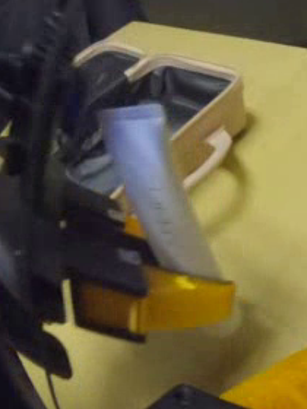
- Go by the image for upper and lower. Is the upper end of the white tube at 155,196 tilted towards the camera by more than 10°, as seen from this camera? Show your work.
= Ends: upper 118,104; lower 205,284
Axis, lower to upper (right, down, forward): x=-0.39, y=-0.84, z=-0.38
Result: Yes
